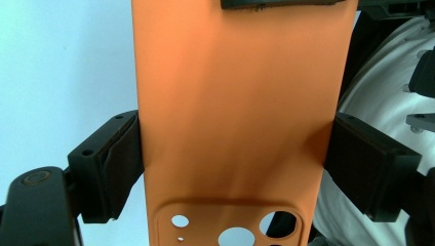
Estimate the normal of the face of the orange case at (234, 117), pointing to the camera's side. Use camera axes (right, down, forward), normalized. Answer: x=-0.01, y=0.31, z=-0.95
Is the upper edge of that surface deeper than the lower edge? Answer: no
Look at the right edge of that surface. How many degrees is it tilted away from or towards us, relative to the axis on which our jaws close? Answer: 1° towards us
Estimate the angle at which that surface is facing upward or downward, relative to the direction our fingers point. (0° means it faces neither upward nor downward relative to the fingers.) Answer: 1° downward
